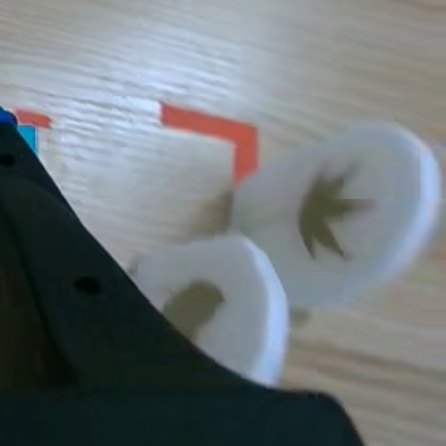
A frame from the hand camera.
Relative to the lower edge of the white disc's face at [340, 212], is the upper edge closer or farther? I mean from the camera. farther
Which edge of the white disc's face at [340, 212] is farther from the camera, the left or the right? the left edge
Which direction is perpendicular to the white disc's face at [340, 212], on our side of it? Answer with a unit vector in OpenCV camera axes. (-0.81, -0.27, -0.53)
